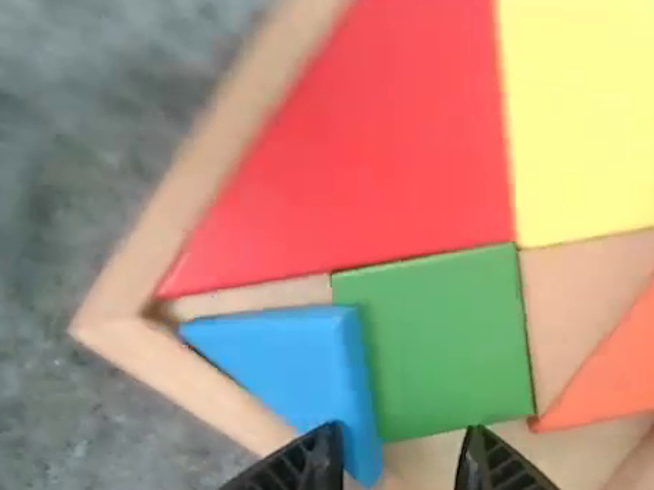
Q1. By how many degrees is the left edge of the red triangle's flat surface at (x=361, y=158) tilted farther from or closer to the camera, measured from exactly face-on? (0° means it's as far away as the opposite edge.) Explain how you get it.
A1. Normal (right, down, forward): (-0.01, 0.05, -1.00)
Result: 3° closer

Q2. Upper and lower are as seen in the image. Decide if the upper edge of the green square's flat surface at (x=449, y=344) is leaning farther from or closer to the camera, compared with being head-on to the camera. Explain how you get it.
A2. Normal (right, down, forward): (-0.03, 0.12, -0.99)
Result: Closer

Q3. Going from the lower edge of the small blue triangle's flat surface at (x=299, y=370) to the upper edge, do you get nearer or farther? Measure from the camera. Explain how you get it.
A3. Normal (right, down, forward): (-0.25, 0.26, -0.93)
Result: Nearer

